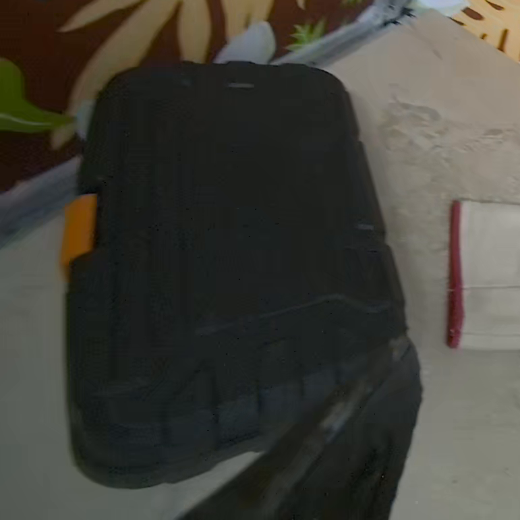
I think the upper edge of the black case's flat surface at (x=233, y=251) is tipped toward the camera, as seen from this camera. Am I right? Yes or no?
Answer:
No.
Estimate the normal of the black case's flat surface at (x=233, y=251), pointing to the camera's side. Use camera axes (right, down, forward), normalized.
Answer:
[0.01, -0.53, -0.85]
